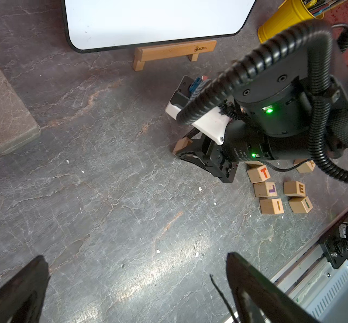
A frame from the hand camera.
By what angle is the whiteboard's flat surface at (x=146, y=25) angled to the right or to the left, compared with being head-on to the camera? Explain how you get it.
Normal (right, down, forward): [0.56, 0.75, -0.35]
Result: 33 deg right

